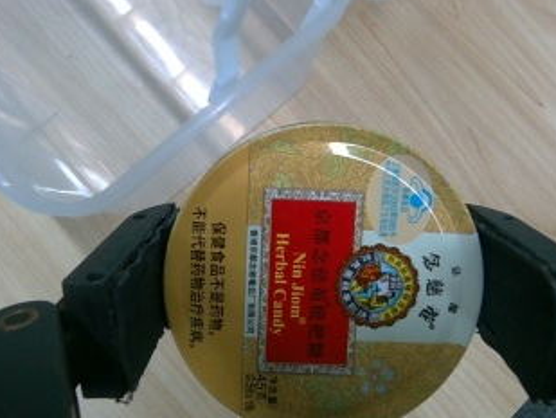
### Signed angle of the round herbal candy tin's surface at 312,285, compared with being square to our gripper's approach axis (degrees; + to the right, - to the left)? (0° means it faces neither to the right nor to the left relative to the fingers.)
-1

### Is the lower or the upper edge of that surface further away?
the lower edge

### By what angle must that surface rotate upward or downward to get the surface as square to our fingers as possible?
turn it downward by 15 deg

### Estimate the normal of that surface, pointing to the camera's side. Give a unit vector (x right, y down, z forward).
[-0.03, 0.07, -1.00]

